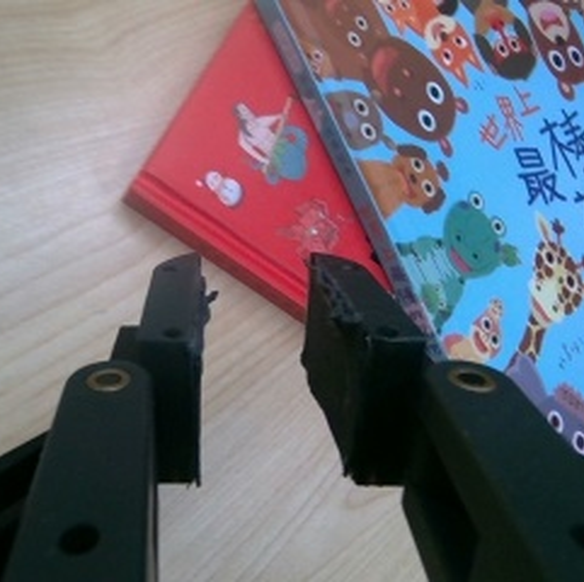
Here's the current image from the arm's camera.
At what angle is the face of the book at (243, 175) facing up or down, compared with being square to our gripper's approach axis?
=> Up by 30 degrees.
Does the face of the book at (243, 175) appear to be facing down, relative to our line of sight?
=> No.
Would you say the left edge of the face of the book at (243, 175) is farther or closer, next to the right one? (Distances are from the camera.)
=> Closer.
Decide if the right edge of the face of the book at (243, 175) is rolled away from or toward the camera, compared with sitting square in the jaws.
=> Away from the camera.
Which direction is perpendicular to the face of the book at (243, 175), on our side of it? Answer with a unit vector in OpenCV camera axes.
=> x=0.54, y=-0.20, z=-0.81
